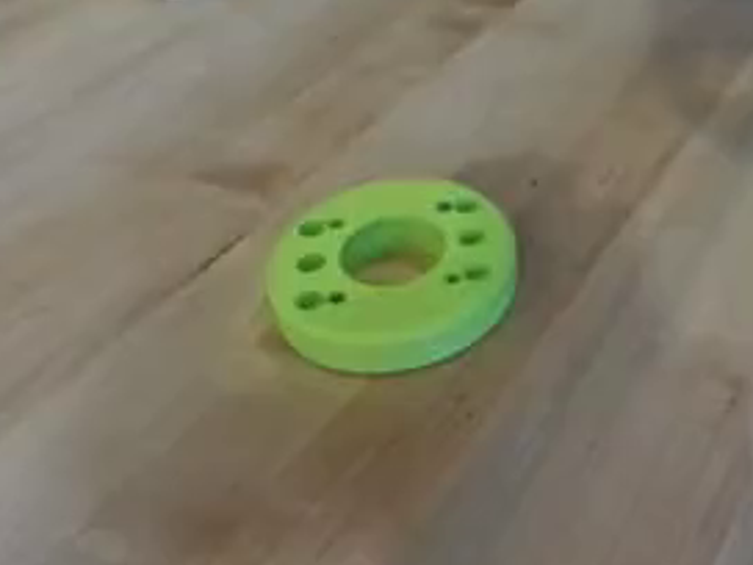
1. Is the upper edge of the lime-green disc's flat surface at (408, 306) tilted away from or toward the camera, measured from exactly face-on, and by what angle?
44° away
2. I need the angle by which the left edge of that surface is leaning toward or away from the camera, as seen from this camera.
11° away
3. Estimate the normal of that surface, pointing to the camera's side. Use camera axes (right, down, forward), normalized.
(-0.16, -0.70, -0.69)
